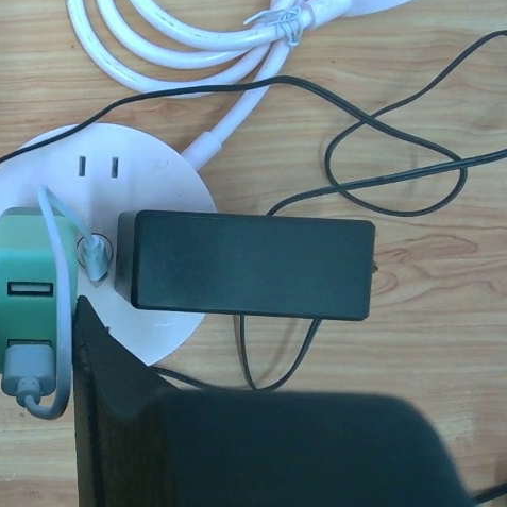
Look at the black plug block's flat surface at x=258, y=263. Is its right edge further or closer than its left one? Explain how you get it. Normal (right, down, forward): (0.34, -0.05, -0.94)
Result: further
